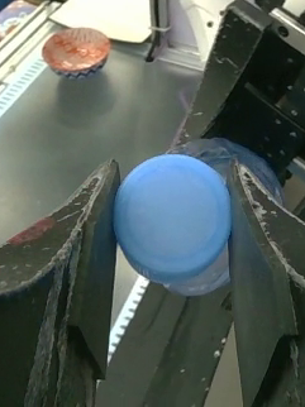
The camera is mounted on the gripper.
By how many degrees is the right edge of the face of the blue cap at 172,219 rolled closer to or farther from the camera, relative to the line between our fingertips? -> 0°
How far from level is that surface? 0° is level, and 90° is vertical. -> 18°
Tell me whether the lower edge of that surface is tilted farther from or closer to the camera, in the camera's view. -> Closer
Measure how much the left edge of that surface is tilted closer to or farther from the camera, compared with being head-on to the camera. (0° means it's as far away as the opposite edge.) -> Farther by 1°
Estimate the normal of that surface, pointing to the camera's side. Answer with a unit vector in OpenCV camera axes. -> x=-0.06, y=-0.27, z=-0.96
